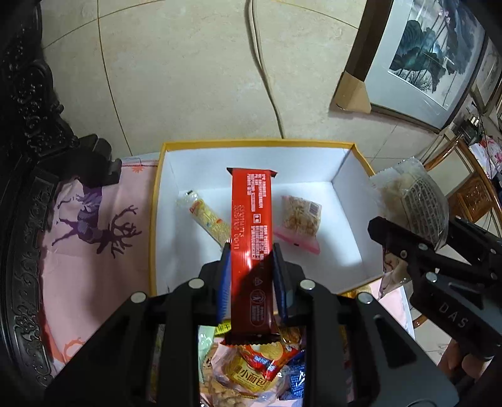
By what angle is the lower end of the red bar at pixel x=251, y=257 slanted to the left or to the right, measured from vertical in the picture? 0 degrees
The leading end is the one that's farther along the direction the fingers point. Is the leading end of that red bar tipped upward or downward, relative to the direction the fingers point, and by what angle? 58 degrees upward
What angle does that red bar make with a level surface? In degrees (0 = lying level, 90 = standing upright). 17 degrees
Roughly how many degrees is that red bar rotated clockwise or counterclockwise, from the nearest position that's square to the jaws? 1 degree counterclockwise
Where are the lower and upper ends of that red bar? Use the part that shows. x=252, y=344 and x=250, y=167
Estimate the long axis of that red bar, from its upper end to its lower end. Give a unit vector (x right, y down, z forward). x=0.01, y=0.96, z=-0.28
